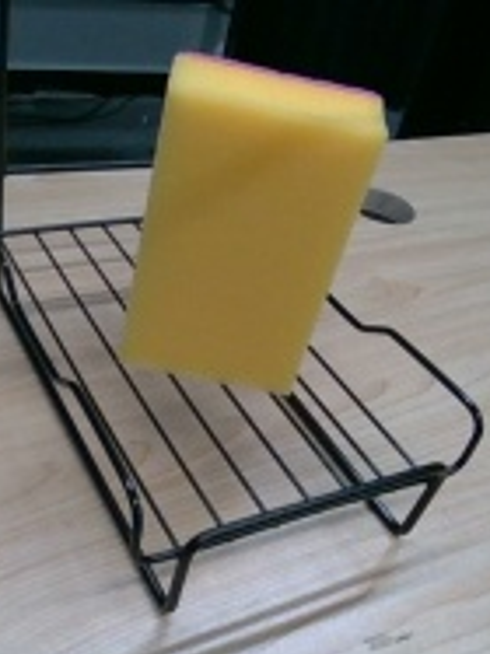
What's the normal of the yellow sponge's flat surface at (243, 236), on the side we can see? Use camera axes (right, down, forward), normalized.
x=0.02, y=0.55, z=-0.83
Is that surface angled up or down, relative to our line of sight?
down
